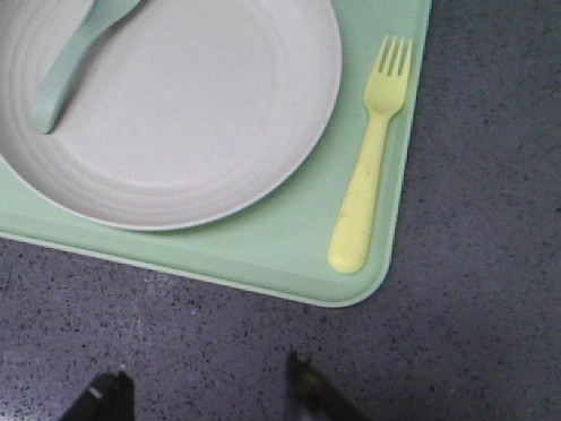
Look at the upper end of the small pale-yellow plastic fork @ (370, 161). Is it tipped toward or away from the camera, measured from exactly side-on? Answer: away
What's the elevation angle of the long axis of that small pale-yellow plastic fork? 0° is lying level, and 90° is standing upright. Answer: 1 deg
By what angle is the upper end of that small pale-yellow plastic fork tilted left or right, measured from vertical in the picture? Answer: 14 deg right
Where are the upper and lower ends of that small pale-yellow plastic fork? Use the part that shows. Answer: (401, 37) and (342, 273)
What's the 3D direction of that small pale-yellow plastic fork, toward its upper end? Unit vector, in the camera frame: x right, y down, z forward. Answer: x=0.25, y=-0.90, z=0.35
